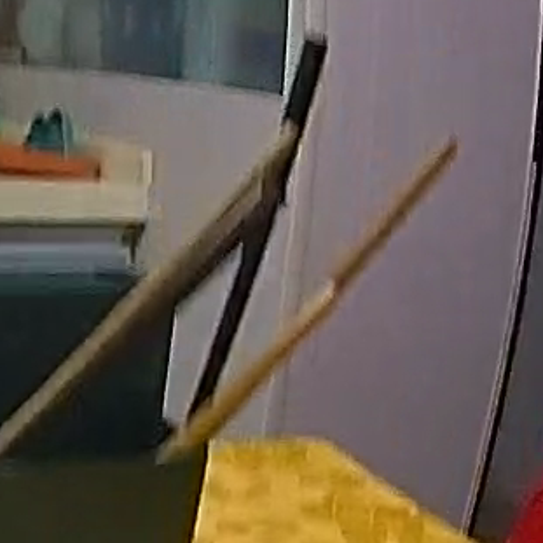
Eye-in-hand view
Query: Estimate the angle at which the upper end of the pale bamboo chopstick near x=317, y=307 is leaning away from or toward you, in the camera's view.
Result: 7 degrees away from me
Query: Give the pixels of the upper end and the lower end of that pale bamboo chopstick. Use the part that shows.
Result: x=457, y=143 and x=169, y=468
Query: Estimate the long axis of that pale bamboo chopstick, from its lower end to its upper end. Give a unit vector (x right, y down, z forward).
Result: (0.67, -0.73, 0.12)
